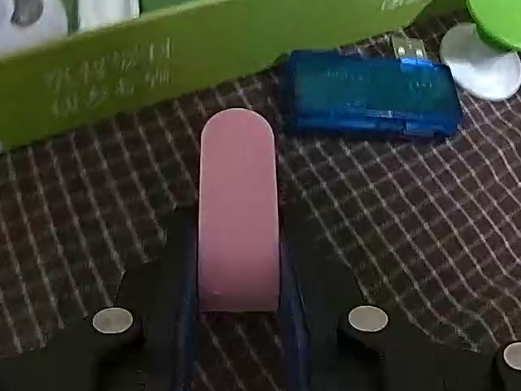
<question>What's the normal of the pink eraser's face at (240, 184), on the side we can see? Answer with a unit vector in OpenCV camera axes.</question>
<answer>(0.00, -0.39, -0.92)</answer>
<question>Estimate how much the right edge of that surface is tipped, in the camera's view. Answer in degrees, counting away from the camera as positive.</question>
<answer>-2</answer>
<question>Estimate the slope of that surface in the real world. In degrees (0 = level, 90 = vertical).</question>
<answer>7 deg</answer>
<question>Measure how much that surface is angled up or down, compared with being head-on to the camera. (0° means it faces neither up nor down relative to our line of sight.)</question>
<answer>up by 24 deg</answer>
